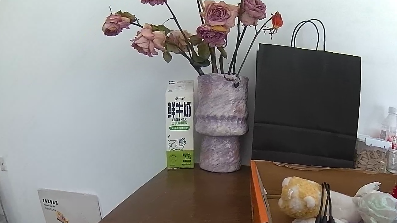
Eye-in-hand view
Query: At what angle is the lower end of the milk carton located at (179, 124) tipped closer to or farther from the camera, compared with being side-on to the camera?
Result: 3 degrees farther from the camera
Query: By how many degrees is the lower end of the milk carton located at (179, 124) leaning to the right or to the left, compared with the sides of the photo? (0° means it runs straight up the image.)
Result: 1 degree to the right
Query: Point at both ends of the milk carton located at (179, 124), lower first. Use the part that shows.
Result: (180, 168) and (178, 80)
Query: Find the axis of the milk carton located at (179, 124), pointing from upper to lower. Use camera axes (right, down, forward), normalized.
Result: (0.01, 1.00, 0.00)
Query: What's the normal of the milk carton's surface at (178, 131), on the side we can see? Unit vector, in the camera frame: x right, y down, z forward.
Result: (-0.02, 0.01, -1.00)
